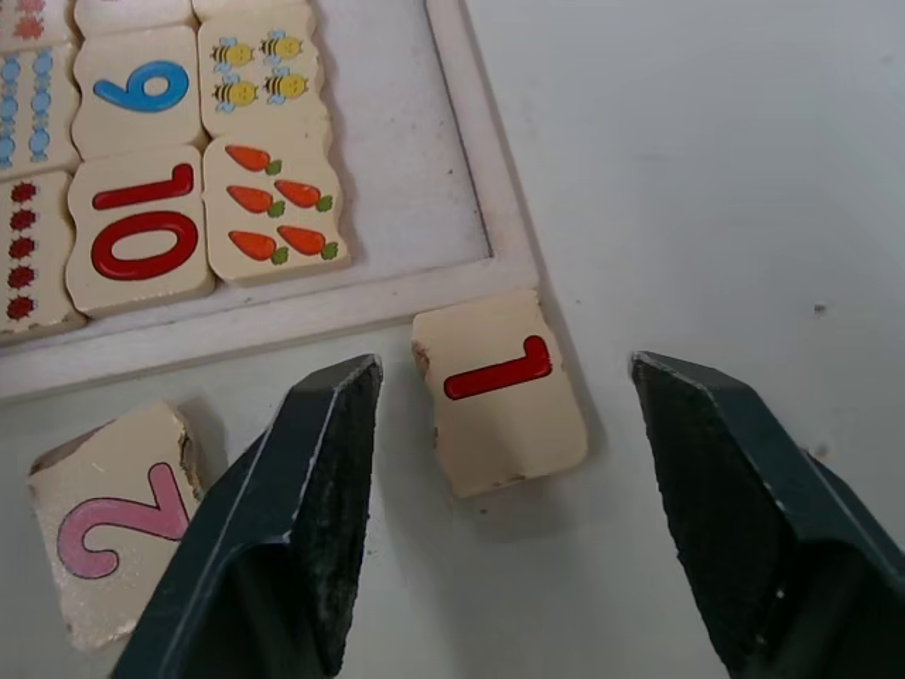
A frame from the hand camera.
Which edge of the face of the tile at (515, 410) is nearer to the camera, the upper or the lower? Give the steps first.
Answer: Normal (right, down, forward): x=0.01, y=-0.35, z=-0.94
Result: lower
